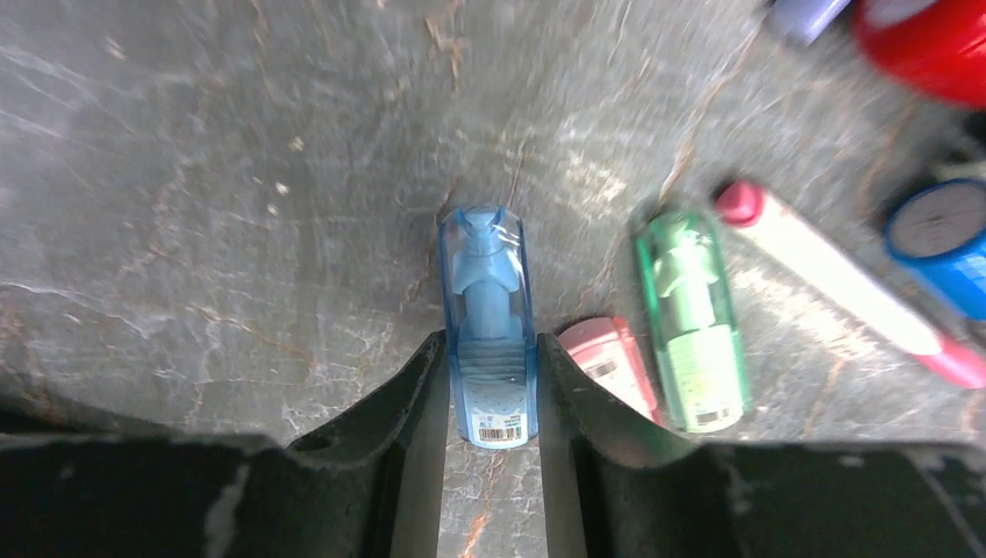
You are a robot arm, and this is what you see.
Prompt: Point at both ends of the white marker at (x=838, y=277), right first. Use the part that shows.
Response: (x=983, y=387) and (x=725, y=190)

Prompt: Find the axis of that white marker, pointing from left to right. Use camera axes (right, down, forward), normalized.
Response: x=0.83, y=0.46, z=0.30

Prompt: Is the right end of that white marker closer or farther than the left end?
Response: Farther.

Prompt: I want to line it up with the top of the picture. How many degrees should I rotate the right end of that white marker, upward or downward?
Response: Turn it 37° upward.

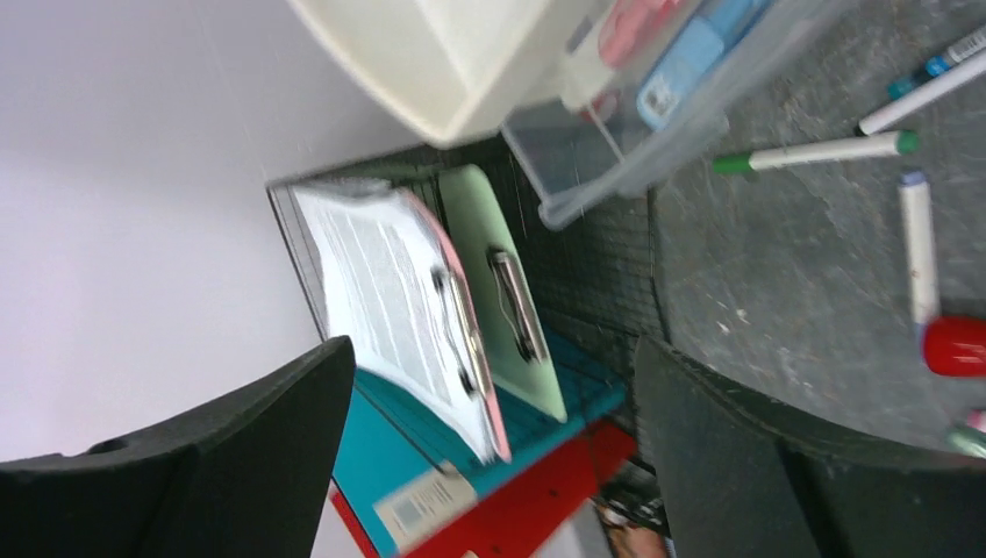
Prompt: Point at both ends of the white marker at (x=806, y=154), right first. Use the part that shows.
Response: (x=918, y=141) and (x=713, y=165)

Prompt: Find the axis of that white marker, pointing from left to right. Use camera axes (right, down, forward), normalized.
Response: x=0.55, y=0.07, z=-0.83

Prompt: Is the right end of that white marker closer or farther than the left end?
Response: Closer.

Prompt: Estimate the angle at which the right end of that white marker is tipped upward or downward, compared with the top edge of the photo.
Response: 7° upward.

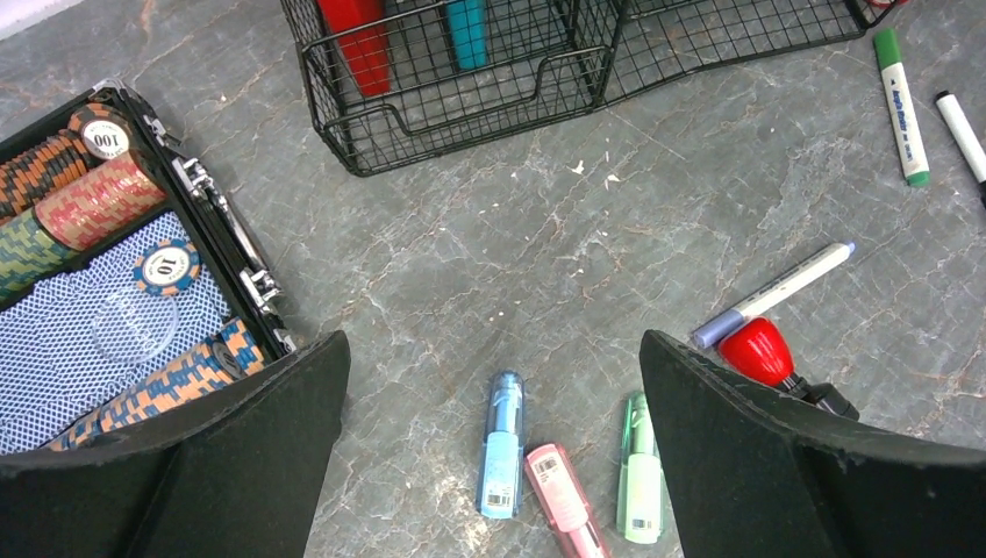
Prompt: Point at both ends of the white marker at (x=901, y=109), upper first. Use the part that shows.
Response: (x=881, y=31) and (x=920, y=186)

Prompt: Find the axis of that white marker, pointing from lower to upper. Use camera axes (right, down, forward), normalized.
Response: x=0.00, y=-0.96, z=0.27

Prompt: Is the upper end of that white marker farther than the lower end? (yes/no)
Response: Yes.

